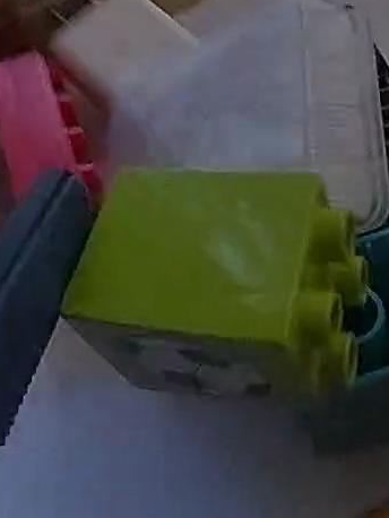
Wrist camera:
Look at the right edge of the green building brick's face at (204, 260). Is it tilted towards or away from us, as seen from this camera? Towards
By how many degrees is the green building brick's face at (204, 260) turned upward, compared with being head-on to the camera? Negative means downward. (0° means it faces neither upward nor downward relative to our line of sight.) 28
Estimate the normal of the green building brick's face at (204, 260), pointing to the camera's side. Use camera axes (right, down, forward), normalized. x=-0.24, y=-0.46, z=-0.85
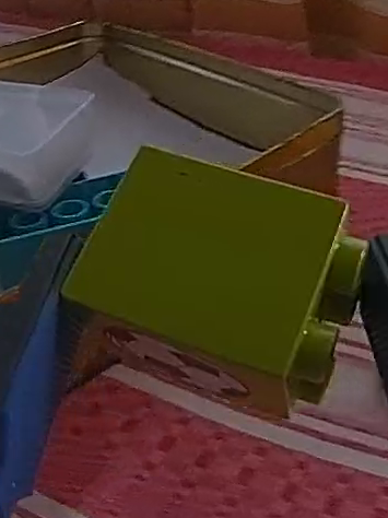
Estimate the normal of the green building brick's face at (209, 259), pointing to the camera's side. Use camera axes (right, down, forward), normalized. x=-0.18, y=-0.38, z=-0.91
